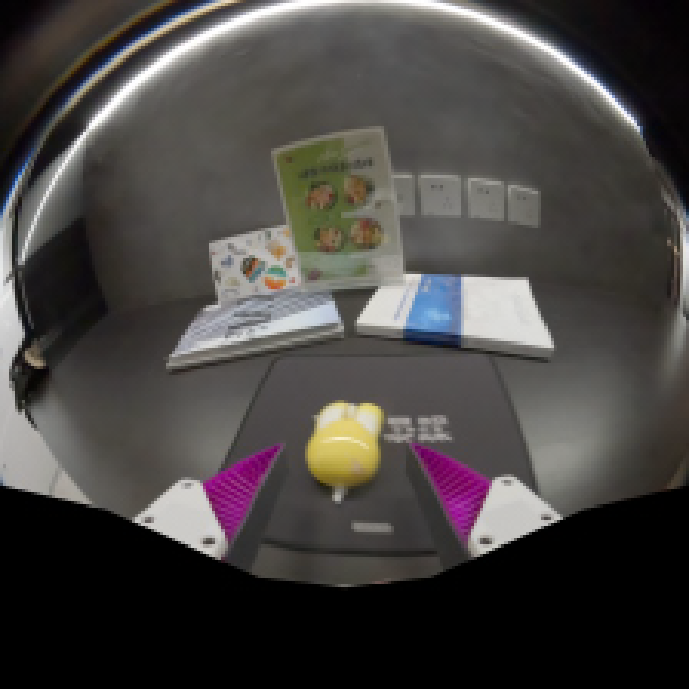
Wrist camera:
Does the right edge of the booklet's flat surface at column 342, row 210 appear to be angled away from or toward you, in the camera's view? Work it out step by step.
Normal (right, down, forward): [-0.16, 0.56, -0.82]
Result: Toward.
